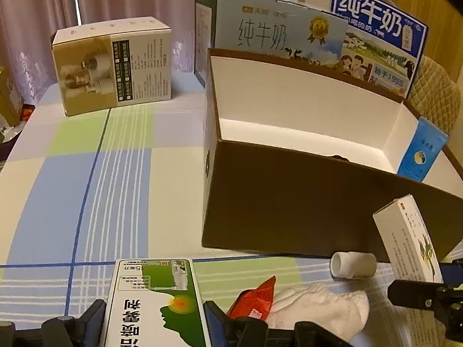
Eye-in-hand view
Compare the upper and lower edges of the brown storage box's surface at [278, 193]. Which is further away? The lower edge.
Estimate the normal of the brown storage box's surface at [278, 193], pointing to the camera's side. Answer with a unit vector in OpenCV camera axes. (0.04, 0.65, -0.76)
